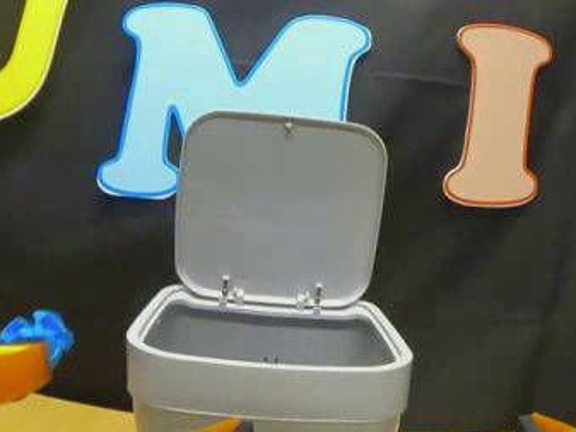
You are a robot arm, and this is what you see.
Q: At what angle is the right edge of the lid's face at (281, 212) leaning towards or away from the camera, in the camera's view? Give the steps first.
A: Normal (right, down, forward): (0.01, 0.27, -0.96)
Result: 0°
